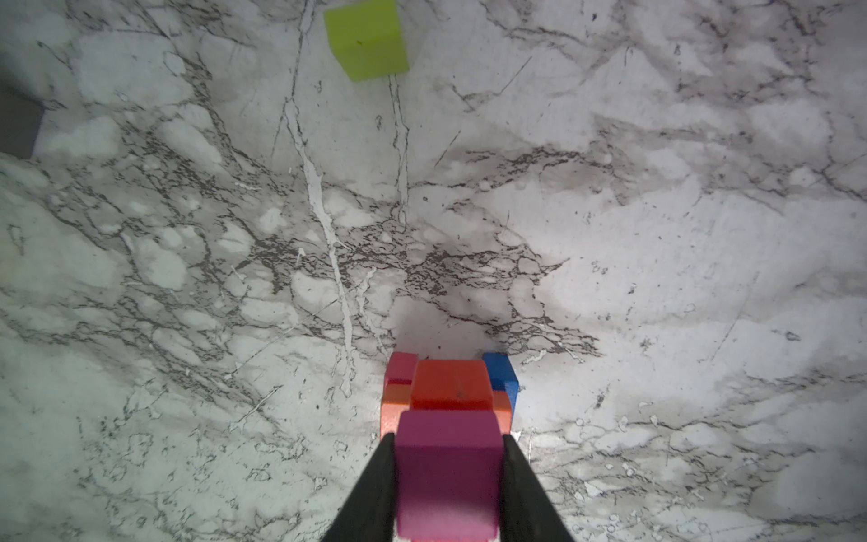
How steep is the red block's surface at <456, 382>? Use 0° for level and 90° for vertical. 85 degrees.
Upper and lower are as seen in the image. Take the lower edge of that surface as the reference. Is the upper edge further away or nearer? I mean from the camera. Further away.
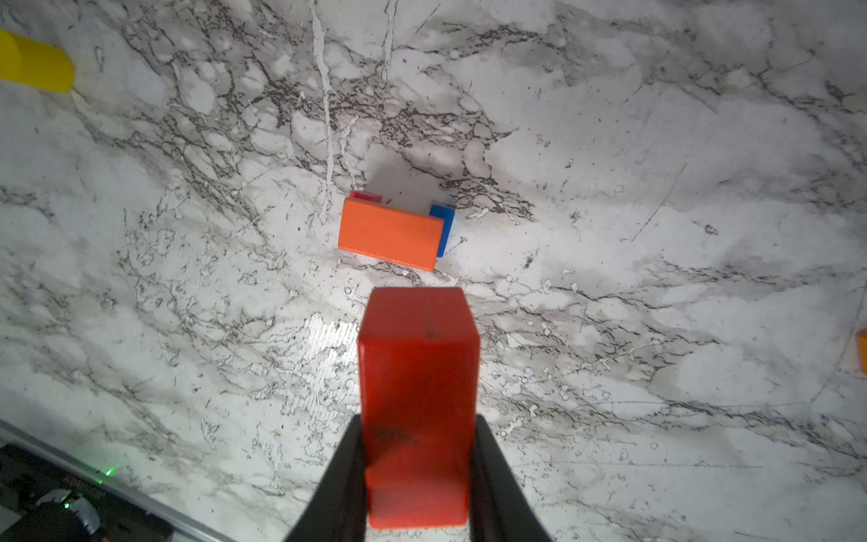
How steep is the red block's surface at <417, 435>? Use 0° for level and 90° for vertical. 9 degrees.
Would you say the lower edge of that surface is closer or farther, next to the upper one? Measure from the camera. Farther.
